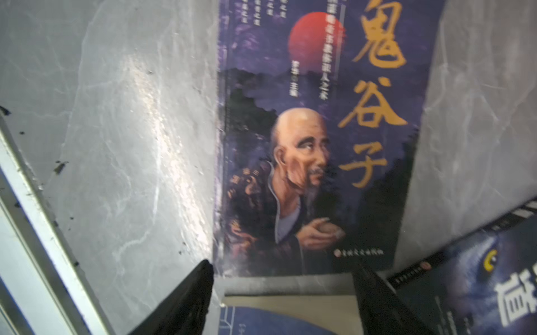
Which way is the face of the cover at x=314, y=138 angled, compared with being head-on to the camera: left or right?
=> right
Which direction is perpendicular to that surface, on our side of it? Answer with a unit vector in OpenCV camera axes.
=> [0.11, 0.18, -0.98]
